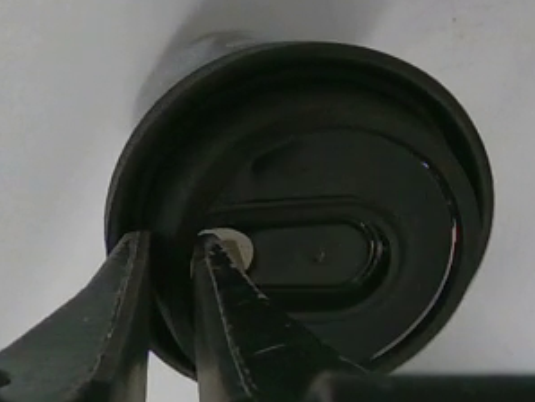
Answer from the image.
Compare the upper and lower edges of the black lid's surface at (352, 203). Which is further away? The lower edge
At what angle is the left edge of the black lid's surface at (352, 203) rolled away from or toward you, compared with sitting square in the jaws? Toward me by 4 degrees
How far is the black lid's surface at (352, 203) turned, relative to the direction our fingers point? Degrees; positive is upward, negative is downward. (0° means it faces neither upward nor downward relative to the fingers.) 30
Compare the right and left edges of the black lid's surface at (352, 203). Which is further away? The right edge
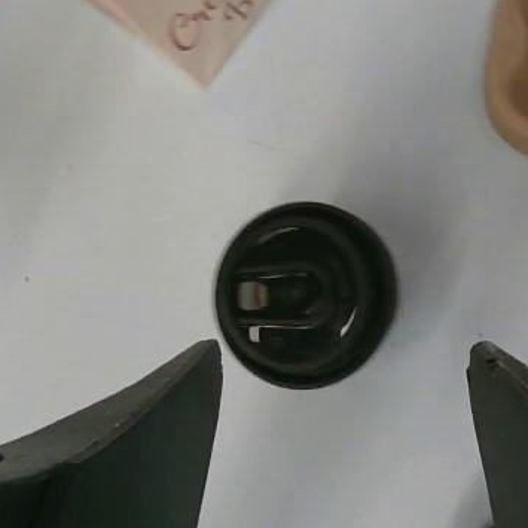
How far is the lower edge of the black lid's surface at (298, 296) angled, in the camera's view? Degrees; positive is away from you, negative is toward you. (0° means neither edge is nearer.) -2
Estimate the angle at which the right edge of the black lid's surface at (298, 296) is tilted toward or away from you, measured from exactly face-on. Toward me by 13 degrees
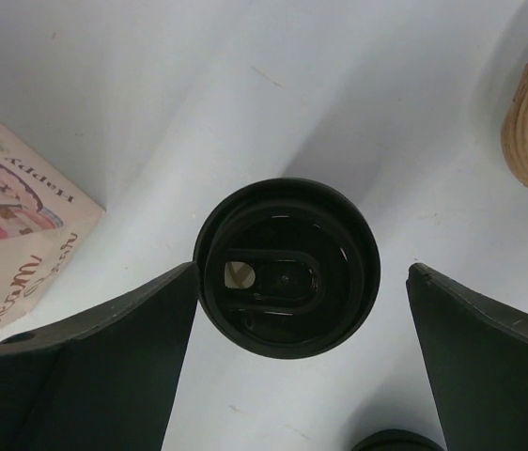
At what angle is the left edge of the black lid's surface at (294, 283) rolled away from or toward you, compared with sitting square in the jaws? Away from me by 2 degrees
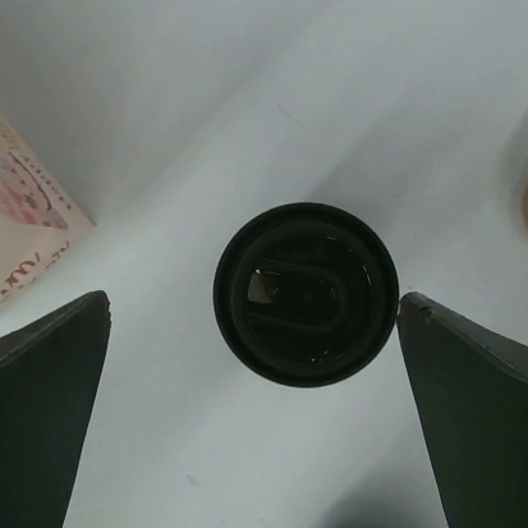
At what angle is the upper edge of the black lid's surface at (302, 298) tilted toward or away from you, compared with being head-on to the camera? Toward me by 7 degrees
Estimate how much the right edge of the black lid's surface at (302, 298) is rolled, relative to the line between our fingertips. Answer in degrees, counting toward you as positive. 1
